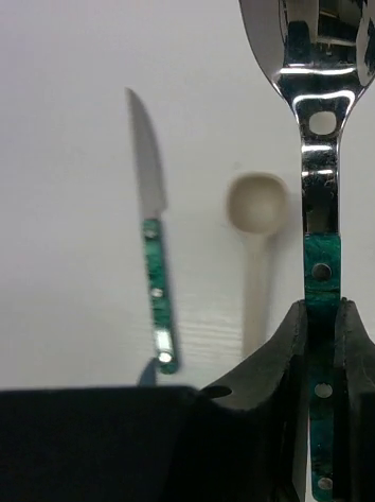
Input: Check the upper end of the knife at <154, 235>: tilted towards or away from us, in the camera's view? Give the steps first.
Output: Ends: upper <142, 90>; lower <167, 374>
Axis, lower to upper (right, down, forward): [-0.10, -0.94, 0.33]
Result: away from us
